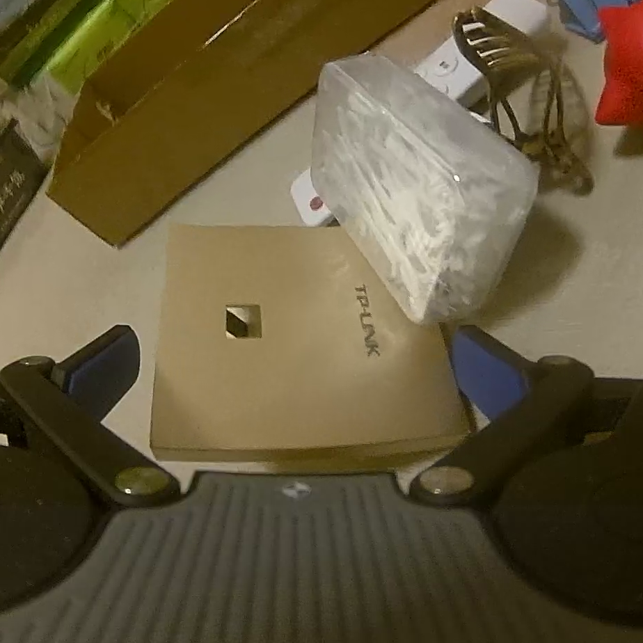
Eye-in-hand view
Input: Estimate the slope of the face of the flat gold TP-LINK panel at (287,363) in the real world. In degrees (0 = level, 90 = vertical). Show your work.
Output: Normal (right, down, forward): x=0.10, y=-0.58, z=-0.81
Up: x=-0.54, y=-0.43, z=-0.72
Result: 38 degrees
